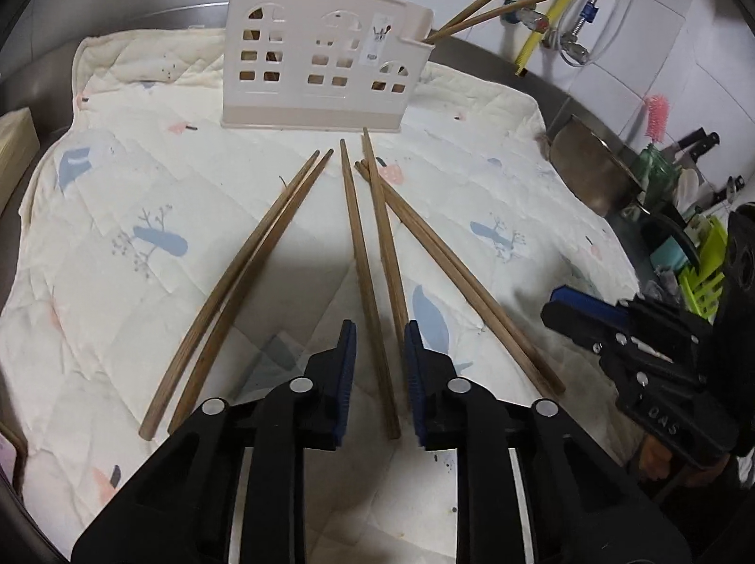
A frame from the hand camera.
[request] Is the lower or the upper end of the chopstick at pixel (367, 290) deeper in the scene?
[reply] Upper
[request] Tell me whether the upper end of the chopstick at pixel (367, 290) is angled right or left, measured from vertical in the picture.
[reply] Left
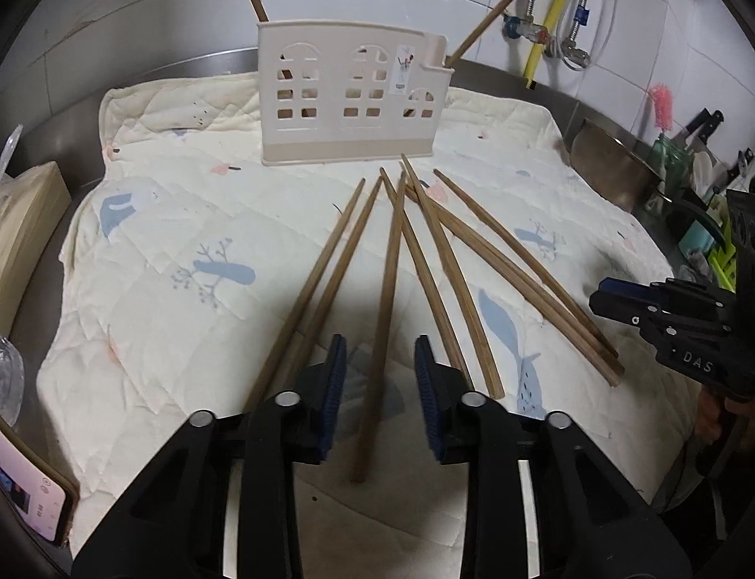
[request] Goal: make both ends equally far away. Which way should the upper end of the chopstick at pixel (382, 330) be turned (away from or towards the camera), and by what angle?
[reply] Turn it towards the camera by 42°
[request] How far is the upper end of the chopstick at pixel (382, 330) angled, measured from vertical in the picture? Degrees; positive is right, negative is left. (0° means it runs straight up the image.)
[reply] 8
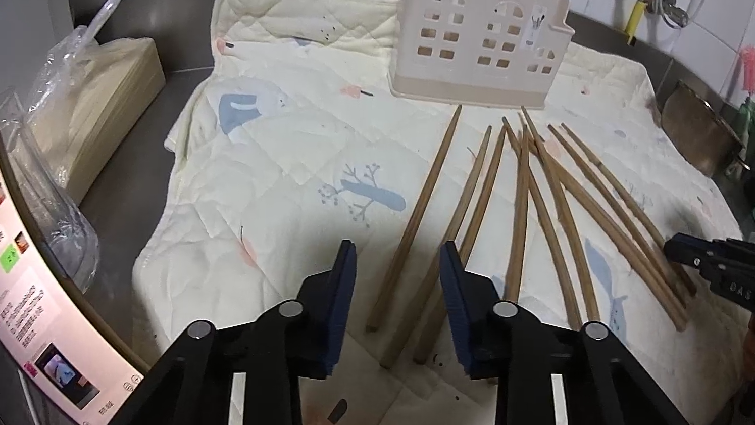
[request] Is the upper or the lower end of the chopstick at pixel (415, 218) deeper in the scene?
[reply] Upper
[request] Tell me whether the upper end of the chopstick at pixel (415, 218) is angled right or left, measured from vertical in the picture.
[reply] Right
